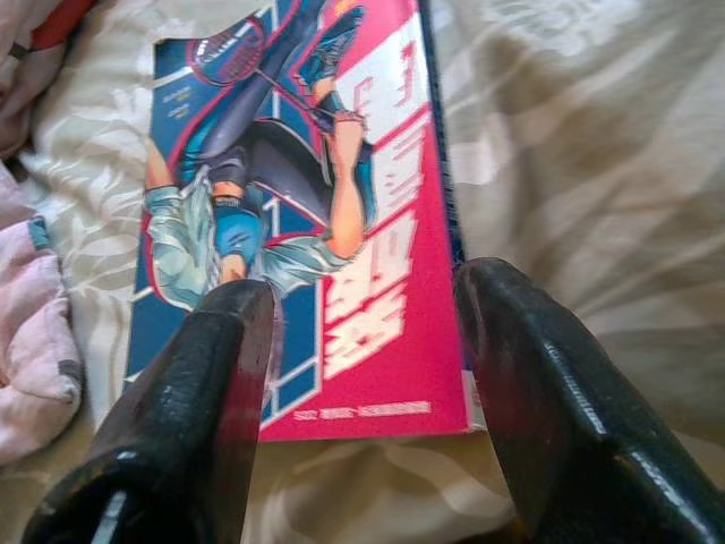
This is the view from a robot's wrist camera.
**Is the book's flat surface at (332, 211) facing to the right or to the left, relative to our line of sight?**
to the left

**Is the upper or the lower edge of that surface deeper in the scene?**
the upper edge

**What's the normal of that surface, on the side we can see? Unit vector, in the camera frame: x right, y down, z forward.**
(-0.45, -0.24, -0.86)

